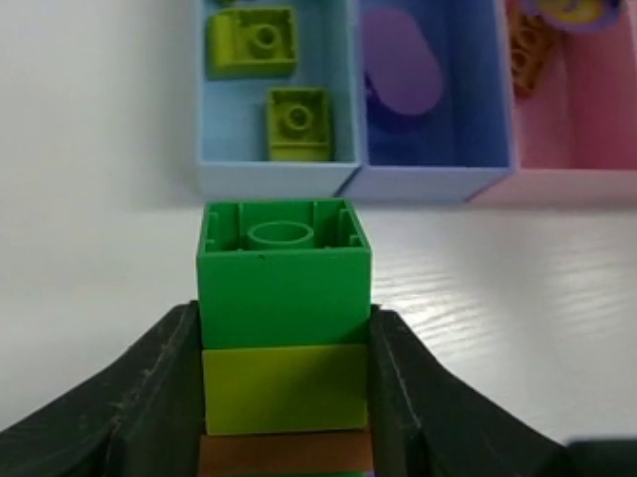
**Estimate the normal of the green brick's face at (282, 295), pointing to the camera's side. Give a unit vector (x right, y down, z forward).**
(0.08, 0.32, -0.94)

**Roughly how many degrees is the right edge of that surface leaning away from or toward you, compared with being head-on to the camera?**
2° away

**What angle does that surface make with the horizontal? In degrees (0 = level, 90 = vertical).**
30°

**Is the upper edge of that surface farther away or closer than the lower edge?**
closer

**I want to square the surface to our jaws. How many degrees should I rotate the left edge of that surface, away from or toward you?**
turn it 4° away from me

